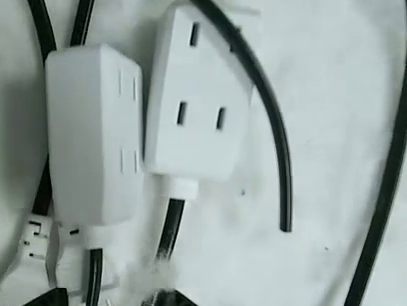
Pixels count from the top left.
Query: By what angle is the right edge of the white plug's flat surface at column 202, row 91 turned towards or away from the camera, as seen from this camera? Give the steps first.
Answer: Normal (right, down, forward): x=0.29, y=0.08, z=-0.95
Result: 16° away
